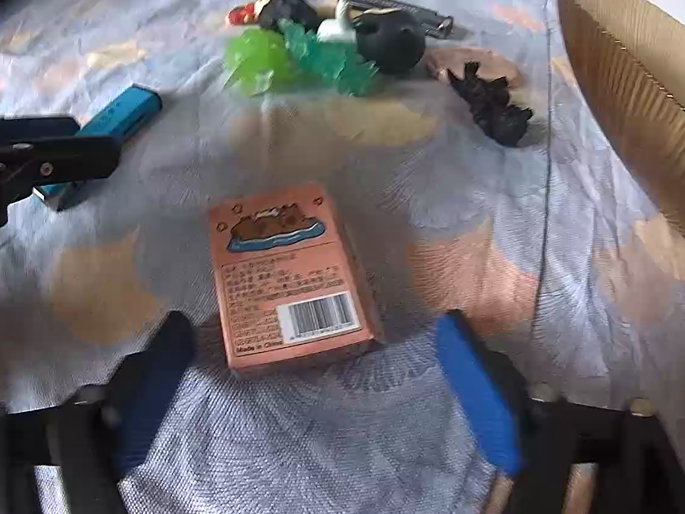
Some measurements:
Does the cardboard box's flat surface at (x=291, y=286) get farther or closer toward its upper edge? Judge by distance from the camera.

Farther.

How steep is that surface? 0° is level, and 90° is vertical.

2°.

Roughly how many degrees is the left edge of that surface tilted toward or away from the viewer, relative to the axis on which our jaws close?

2° away.

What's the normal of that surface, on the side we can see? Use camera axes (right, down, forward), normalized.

(0.03, -0.45, -0.89)

